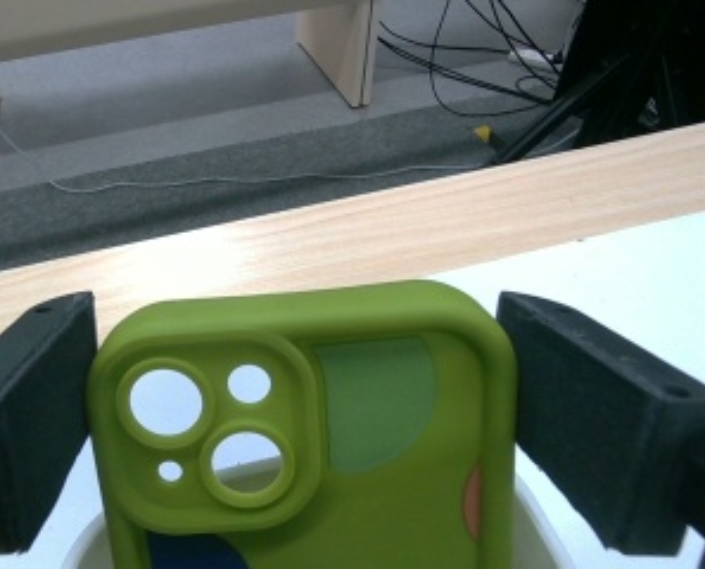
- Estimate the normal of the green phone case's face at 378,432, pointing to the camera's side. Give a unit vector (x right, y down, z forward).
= x=0.20, y=0.16, z=-0.97
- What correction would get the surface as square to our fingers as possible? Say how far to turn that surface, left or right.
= Turn it left by 1°.
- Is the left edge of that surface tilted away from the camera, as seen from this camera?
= No.
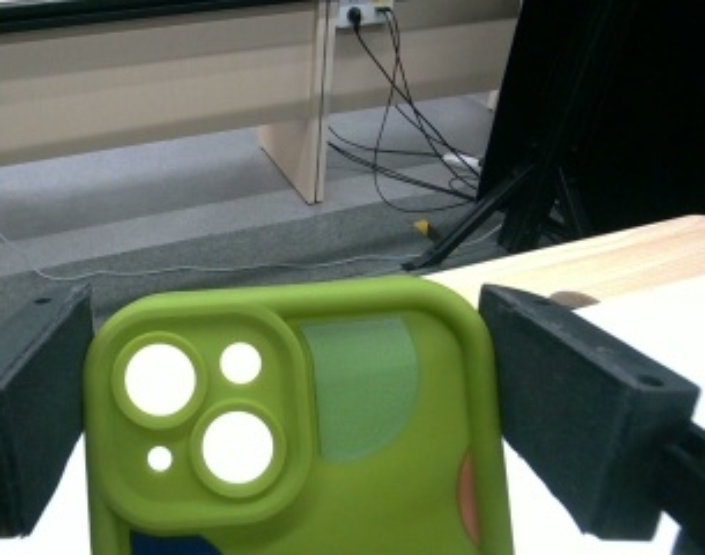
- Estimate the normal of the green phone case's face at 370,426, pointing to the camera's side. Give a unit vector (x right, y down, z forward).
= x=0.27, y=-0.04, z=-0.96
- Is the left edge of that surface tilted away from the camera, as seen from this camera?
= No.
